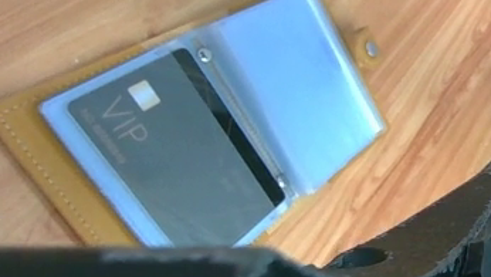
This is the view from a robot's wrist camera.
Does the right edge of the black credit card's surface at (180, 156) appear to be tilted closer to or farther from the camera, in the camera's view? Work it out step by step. Normal (right, down, forward): x=0.56, y=-0.15, z=-0.82
Result: Farther from the camera.
